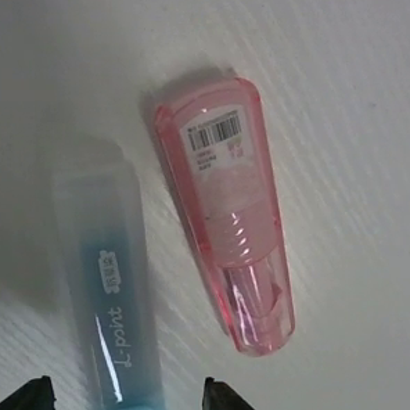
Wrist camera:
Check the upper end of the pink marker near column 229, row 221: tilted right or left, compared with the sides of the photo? left
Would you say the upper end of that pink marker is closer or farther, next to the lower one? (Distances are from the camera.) closer
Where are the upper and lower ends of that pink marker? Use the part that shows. column 194, row 78 and column 262, row 355
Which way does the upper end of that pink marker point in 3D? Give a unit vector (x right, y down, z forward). [-0.25, -0.89, -0.38]
